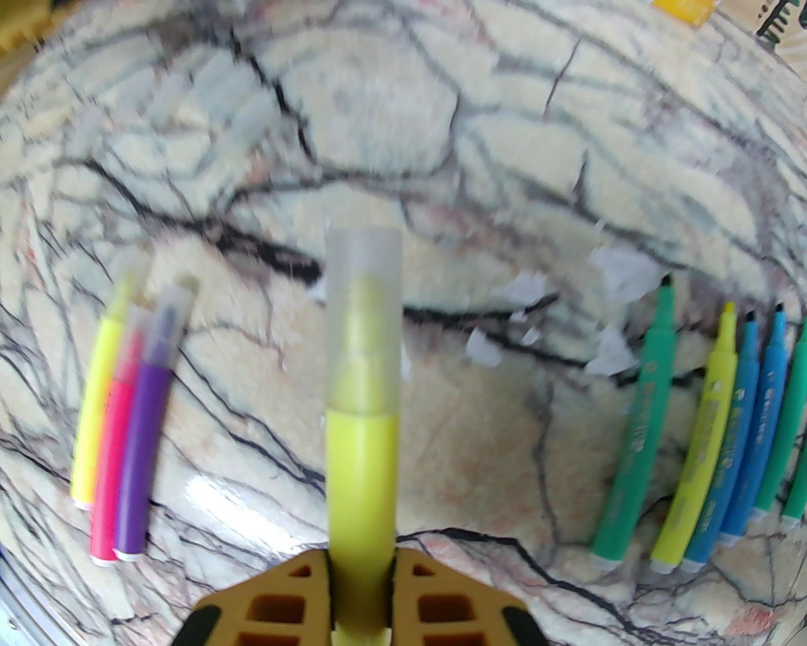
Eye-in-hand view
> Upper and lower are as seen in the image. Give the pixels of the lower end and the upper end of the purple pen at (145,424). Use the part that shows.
(129,562) and (178,284)
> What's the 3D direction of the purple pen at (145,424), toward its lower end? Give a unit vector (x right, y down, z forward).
(-0.21, 0.96, -0.18)
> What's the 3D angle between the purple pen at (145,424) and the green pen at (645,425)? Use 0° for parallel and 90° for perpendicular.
3°
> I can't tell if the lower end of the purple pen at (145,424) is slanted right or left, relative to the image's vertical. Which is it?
Left
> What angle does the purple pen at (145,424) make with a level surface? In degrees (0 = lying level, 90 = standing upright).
0°
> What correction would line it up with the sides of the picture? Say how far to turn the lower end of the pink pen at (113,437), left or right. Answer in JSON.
{"turn": "right", "degrees": 9}
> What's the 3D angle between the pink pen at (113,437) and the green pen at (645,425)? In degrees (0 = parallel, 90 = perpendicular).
2°
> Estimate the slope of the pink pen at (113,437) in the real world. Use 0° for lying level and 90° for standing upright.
0°
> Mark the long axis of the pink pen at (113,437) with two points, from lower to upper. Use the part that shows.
(101,565) and (142,307)
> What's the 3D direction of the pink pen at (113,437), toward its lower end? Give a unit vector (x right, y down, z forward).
(-0.22, 0.96, -0.18)
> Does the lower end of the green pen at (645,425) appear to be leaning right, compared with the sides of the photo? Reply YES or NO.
NO
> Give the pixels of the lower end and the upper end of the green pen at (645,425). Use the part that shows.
(599,569) and (666,275)
